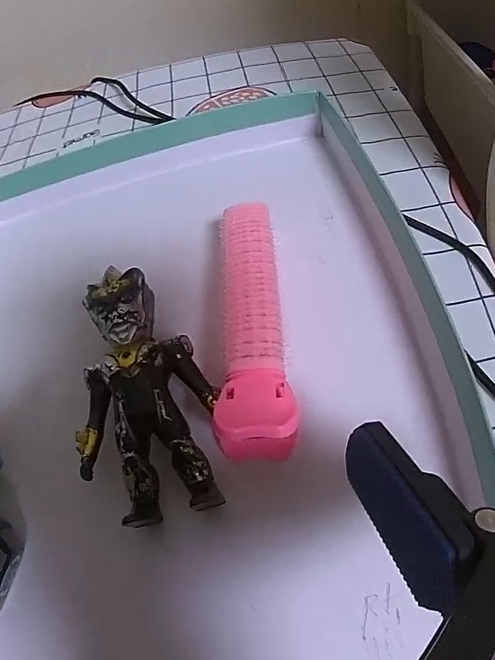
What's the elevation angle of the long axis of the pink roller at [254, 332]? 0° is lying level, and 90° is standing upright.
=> 2 degrees.
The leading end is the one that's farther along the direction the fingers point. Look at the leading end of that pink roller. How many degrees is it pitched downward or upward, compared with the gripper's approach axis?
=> 37 degrees up.
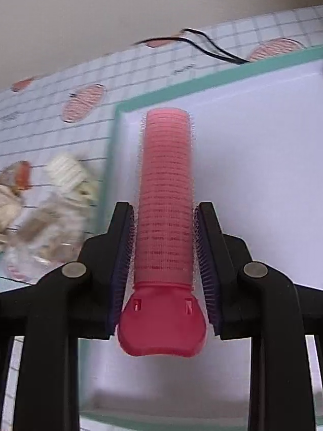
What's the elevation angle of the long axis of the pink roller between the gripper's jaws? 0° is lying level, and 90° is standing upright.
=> 1 degree.
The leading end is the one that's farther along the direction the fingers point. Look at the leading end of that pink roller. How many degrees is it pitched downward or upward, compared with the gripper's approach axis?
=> 30 degrees up.
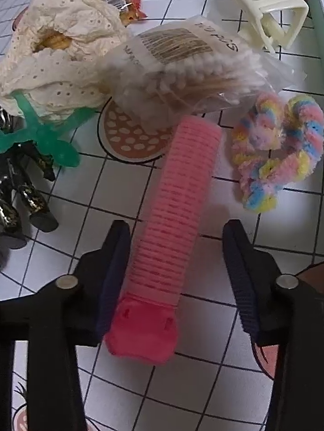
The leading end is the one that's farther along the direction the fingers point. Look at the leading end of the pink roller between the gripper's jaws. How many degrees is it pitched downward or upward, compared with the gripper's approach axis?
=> 52 degrees up.
